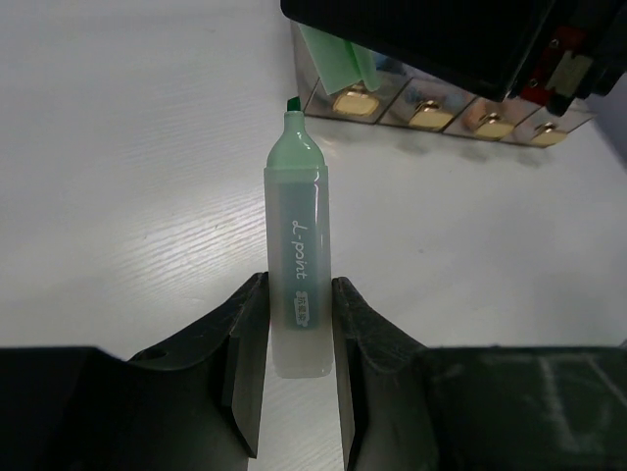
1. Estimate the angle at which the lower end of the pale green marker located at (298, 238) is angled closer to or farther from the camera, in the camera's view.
2° farther
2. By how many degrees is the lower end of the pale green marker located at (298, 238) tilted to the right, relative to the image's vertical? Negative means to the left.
2
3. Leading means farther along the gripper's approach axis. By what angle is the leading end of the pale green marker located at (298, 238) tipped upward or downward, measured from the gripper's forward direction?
42° up
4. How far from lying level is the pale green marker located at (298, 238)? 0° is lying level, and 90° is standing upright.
22°
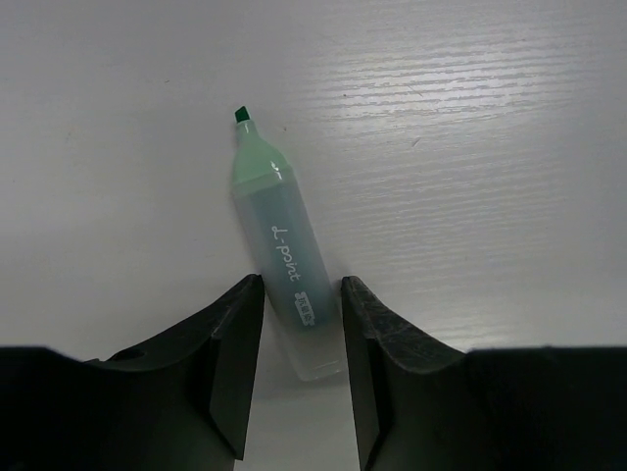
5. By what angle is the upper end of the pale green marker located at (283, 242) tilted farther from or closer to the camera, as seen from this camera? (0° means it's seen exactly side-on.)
1° farther
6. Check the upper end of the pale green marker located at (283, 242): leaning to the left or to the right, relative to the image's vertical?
left
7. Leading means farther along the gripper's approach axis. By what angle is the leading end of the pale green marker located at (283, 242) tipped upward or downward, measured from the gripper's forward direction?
40° up
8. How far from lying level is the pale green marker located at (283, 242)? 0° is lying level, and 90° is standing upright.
3°
